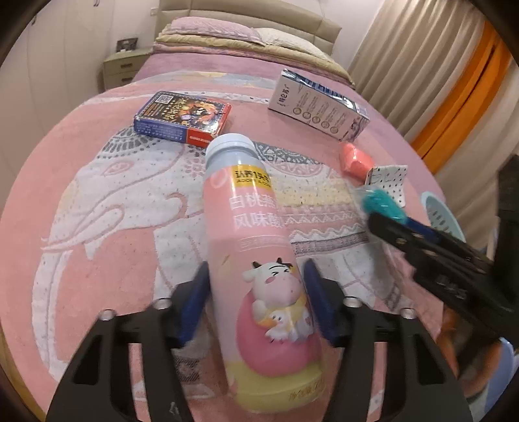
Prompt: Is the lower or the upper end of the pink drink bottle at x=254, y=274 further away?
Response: upper

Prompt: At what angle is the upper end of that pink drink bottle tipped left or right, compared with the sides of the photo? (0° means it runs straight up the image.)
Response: left by 12°

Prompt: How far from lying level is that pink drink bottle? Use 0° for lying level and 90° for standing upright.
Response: 5°

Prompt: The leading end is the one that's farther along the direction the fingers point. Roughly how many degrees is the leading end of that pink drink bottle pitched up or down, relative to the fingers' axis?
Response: up by 43°

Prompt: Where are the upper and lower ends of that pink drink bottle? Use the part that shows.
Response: x=228, y=133 and x=285, y=410

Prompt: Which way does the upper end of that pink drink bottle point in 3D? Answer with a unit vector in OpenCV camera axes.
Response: (-0.20, -0.82, 0.54)

